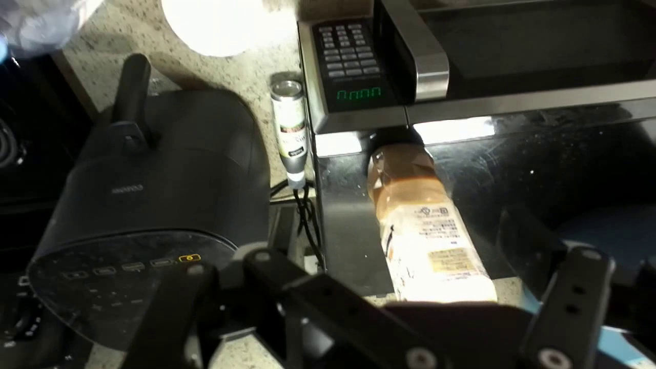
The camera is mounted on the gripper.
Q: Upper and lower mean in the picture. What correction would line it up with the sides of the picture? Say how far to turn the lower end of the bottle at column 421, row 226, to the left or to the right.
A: turn it left by 22°
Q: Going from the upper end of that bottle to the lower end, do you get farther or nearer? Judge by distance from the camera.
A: nearer
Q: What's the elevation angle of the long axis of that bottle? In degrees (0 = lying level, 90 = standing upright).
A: 87°
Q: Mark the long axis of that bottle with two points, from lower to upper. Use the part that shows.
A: column 456, row 315 and column 388, row 144
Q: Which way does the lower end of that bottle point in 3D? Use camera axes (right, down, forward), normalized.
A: [0.14, 0.70, -0.70]
